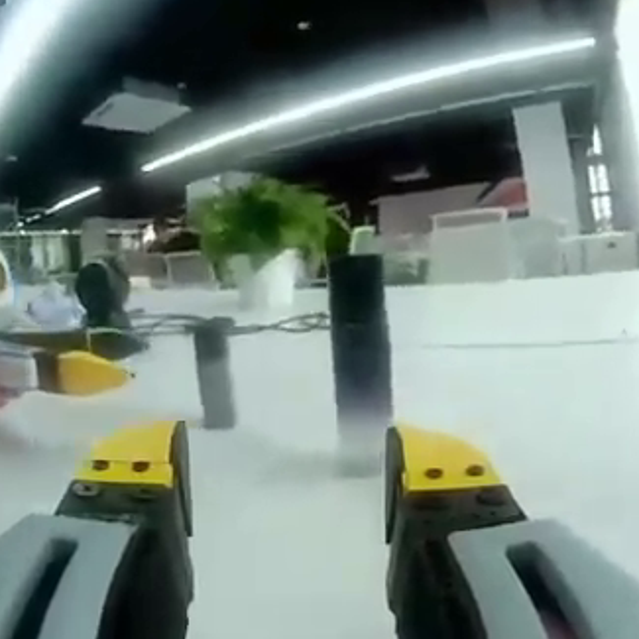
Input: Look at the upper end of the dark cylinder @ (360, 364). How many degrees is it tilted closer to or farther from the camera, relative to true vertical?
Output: 0 degrees.
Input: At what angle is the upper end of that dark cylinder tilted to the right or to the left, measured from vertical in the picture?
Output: Left by 2 degrees.
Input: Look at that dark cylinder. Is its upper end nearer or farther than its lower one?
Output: Nearer.
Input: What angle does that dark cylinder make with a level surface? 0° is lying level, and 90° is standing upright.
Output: 89 degrees.
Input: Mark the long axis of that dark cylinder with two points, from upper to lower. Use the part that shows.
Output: (355, 255) and (363, 471)
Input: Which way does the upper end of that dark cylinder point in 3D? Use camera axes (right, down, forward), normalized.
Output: x=-0.06, y=-0.99, z=-0.16
